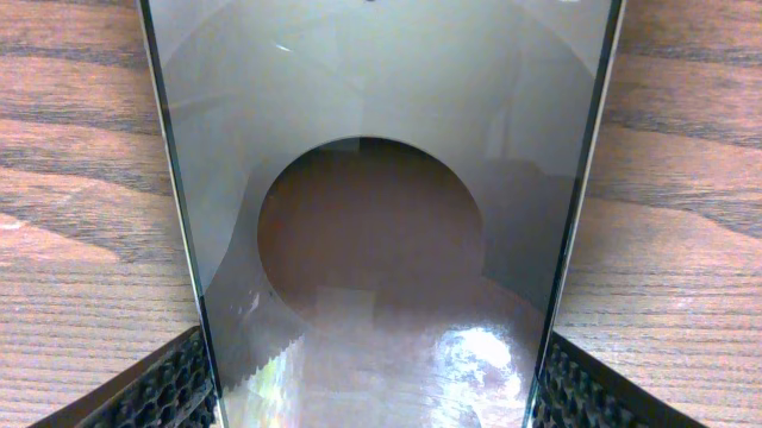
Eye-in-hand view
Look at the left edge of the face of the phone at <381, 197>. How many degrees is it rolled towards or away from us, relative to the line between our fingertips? 1° away
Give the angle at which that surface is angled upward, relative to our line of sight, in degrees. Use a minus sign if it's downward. -18
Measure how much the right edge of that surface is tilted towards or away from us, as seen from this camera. 2° towards
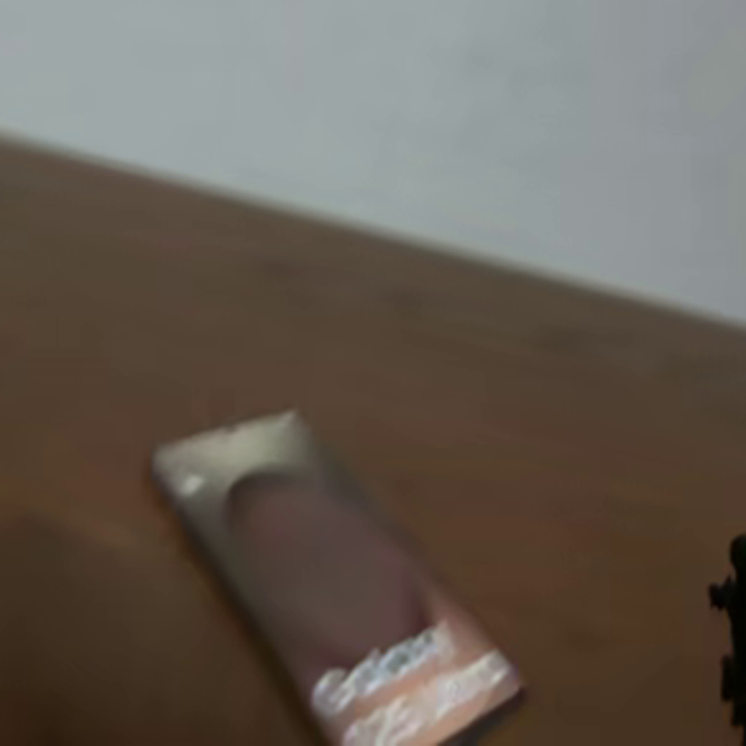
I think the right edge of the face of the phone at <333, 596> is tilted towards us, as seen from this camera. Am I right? nope
